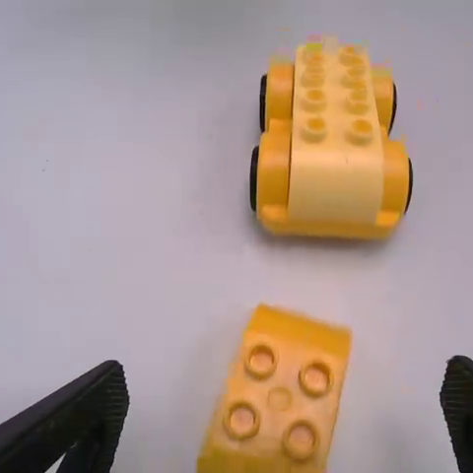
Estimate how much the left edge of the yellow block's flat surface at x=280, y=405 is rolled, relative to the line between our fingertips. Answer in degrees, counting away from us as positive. -1
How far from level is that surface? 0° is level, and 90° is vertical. 2°
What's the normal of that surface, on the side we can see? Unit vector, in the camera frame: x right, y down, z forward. [-0.09, -0.52, -0.85]
